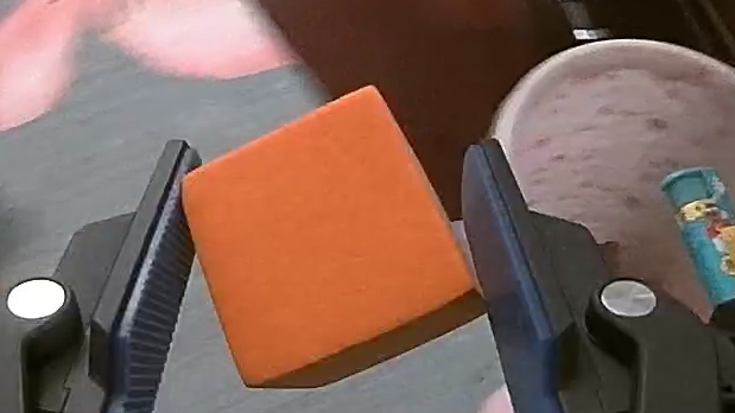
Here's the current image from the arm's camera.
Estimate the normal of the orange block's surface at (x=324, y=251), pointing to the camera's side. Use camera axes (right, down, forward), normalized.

(-0.10, -0.37, -0.93)

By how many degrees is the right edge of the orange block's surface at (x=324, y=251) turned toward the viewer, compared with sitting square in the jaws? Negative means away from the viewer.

9

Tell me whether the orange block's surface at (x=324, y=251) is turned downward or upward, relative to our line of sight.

upward

